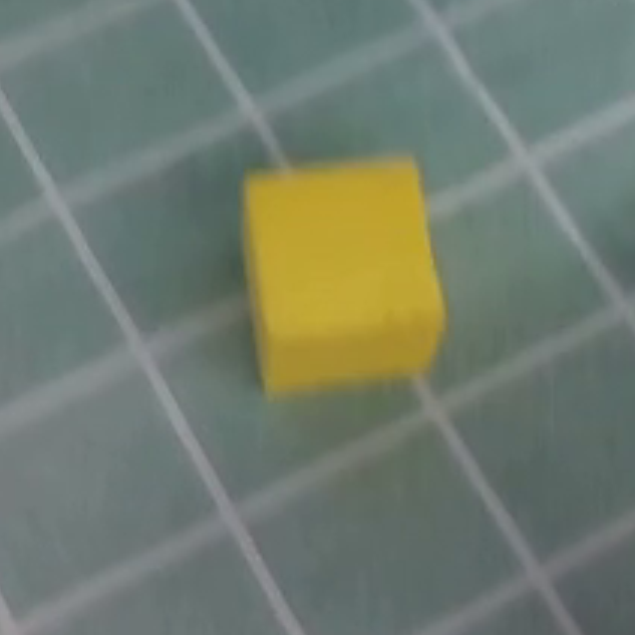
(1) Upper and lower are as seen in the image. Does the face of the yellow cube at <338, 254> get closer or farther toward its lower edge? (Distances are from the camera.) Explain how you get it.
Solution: Normal (right, down, forward): [0.03, -0.38, -0.92]
Result: closer
